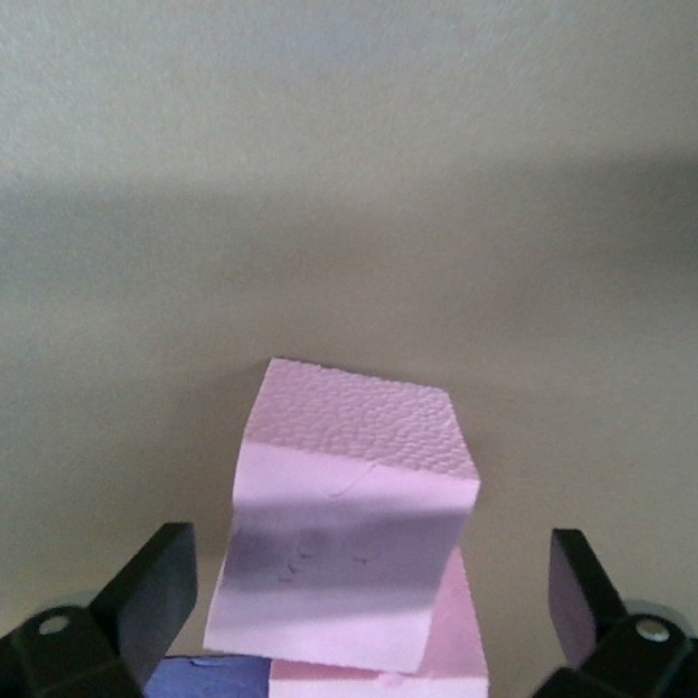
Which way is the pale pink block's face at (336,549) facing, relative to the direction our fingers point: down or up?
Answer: down
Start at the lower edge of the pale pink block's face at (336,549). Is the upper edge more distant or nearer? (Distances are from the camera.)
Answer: nearer
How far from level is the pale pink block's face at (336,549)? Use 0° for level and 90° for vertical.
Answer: 2 deg
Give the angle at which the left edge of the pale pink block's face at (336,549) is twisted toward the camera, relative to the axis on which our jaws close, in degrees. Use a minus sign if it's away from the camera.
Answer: 3
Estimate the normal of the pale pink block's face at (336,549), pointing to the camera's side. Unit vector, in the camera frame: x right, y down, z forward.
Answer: x=-0.04, y=0.31, z=-0.95
